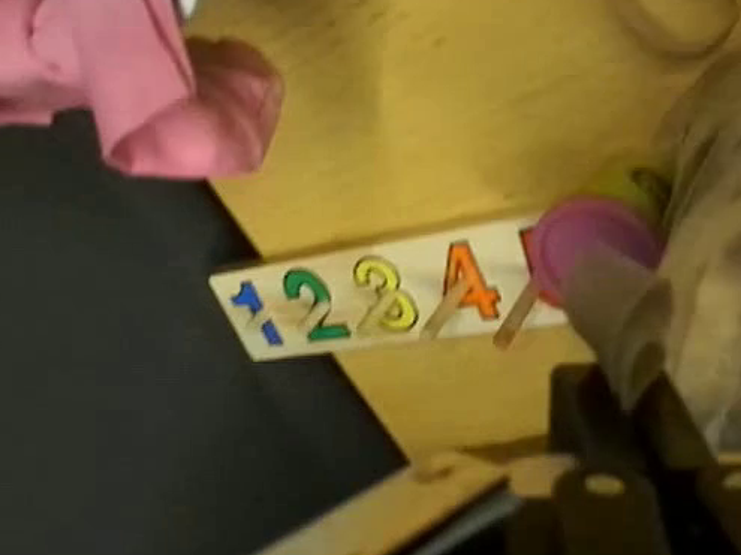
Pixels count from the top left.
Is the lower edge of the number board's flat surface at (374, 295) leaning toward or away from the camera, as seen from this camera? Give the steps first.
Normal (right, down, forward): x=-0.43, y=0.51, z=-0.74
Result: Away.
